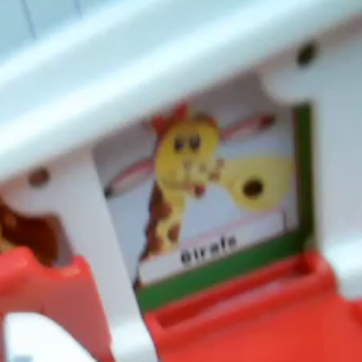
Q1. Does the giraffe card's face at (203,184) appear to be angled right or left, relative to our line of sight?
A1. Right.

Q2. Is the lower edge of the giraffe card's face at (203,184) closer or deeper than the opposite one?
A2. Deeper.

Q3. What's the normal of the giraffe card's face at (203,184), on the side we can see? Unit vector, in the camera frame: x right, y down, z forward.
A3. (0.39, 0.47, -0.80)

